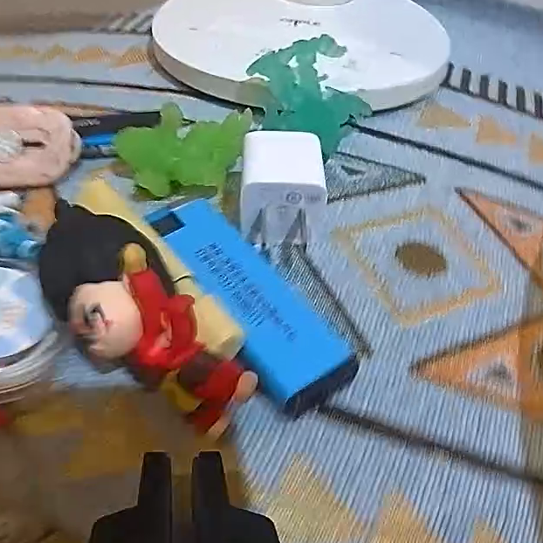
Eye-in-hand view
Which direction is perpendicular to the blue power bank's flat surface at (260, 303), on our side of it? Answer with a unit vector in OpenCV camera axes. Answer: (0.01, -0.62, -0.78)
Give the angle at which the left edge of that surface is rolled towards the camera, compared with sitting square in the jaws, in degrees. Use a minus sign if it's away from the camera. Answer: -8
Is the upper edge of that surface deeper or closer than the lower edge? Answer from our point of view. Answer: Deeper.
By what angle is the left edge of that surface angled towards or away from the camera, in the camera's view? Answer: 0°.
